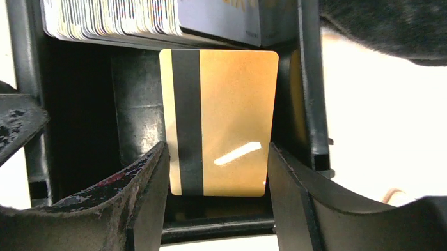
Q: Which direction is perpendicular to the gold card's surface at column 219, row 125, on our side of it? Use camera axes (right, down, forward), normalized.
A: x=0.01, y=0.45, z=-0.89
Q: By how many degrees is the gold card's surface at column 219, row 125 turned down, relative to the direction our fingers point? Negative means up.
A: -26
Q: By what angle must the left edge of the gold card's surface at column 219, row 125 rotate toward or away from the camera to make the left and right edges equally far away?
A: 0 degrees
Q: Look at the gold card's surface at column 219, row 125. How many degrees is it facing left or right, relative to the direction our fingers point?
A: 1 degree right
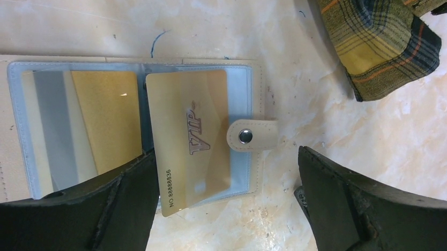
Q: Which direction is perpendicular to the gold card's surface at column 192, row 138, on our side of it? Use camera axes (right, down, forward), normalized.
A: x=0.63, y=0.11, z=-0.77
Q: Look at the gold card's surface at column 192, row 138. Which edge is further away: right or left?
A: Right
